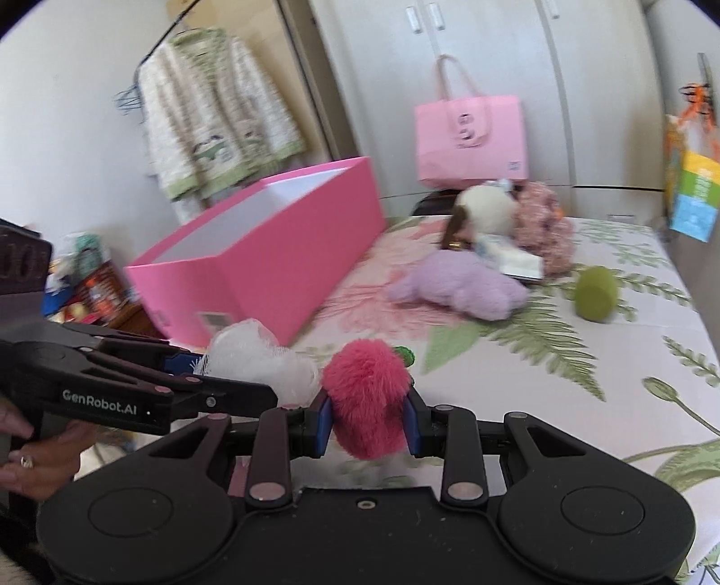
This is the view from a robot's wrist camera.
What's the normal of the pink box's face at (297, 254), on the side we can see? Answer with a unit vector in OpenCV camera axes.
(0.87, 0.04, -0.49)
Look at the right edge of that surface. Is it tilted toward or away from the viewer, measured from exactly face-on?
Away
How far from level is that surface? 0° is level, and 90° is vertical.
90°
